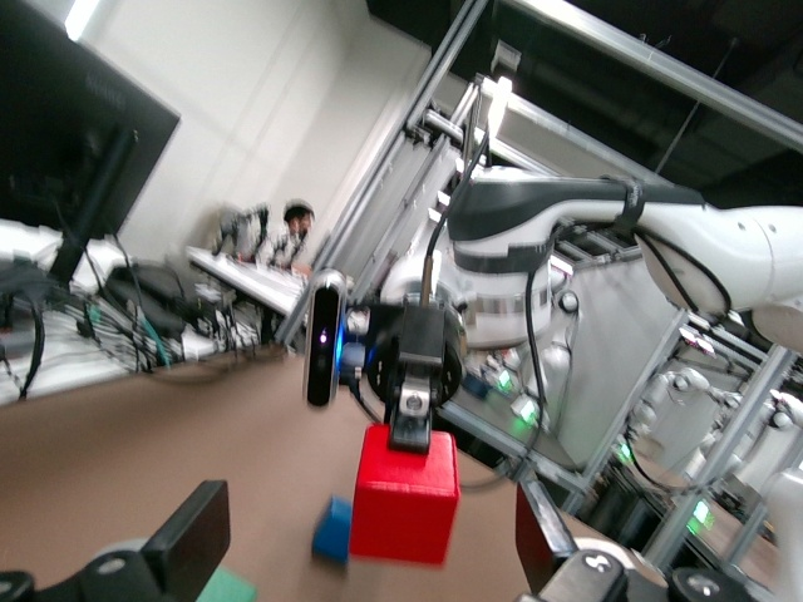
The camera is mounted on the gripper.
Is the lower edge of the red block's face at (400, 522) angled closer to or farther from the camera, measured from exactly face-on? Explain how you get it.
Normal (right, down, forward): x=-0.01, y=0.36, z=-0.93
Result: farther from the camera
